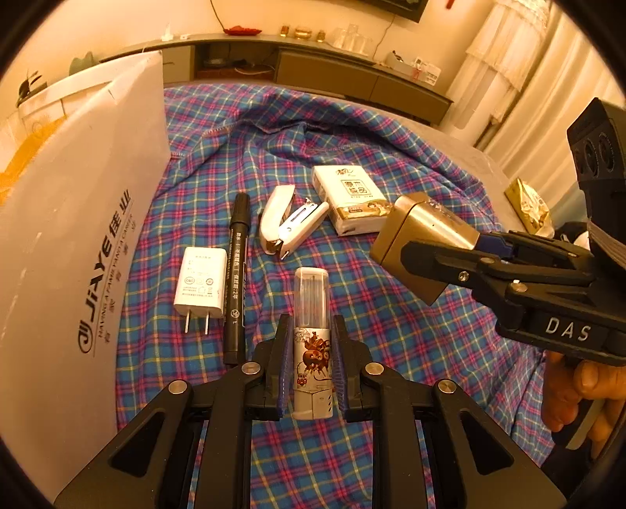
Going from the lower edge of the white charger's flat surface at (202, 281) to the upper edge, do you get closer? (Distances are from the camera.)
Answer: No.
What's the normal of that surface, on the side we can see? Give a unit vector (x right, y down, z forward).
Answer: [0.26, -0.55, -0.79]
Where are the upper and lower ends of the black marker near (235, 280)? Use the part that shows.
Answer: (243, 192) and (234, 367)
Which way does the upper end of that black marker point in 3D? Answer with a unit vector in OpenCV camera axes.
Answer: [-0.10, -0.85, 0.52]
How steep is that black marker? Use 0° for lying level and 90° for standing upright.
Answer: 1 deg.
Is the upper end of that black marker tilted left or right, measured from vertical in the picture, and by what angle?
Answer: 3 deg right.
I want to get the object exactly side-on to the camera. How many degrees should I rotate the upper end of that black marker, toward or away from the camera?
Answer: Turn it 30 deg toward the camera.
